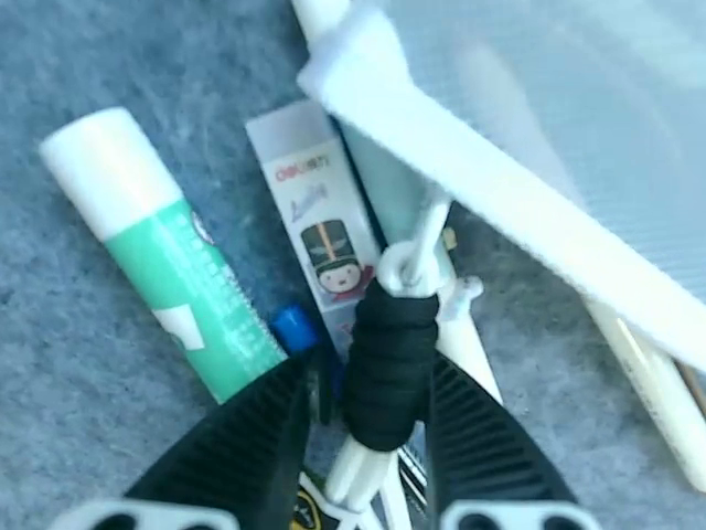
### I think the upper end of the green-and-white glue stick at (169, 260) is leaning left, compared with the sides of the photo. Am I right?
yes

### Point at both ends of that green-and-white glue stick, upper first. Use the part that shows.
(70, 123) and (255, 379)

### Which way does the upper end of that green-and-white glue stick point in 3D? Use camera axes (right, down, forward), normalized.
[-0.50, -0.83, -0.26]

